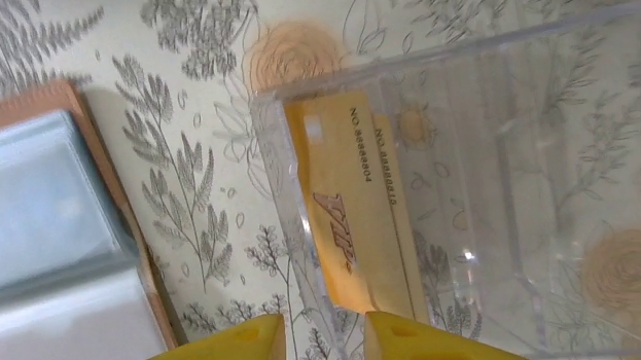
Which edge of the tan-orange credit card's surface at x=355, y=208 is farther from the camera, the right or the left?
The left edge.
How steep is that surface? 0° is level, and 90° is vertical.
43°.
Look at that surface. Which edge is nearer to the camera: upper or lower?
The upper edge.
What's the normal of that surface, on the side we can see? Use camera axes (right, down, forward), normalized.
(-0.69, 0.32, -0.64)
